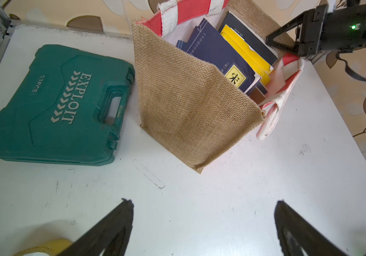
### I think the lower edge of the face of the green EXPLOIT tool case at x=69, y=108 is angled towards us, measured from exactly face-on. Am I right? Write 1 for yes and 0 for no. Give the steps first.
Normal (right, down, forward): [0.14, -0.39, -0.91]
Result: 1

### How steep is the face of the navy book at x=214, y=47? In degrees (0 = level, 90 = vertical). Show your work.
Normal (right, down, forward): [-0.25, 0.20, -0.95]
Up: [0.13, -0.41, -0.90]
Result: 42 deg

